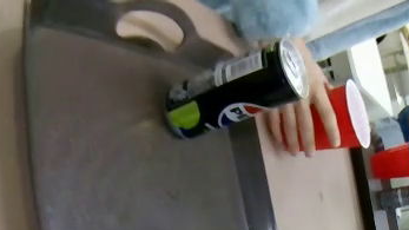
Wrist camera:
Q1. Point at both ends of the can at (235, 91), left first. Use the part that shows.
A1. (166, 119) and (305, 67)

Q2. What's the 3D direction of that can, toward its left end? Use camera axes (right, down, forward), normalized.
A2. x=-0.83, y=0.32, z=0.45

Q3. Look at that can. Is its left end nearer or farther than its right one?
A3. Farther.

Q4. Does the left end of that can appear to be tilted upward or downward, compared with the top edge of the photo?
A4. Down.

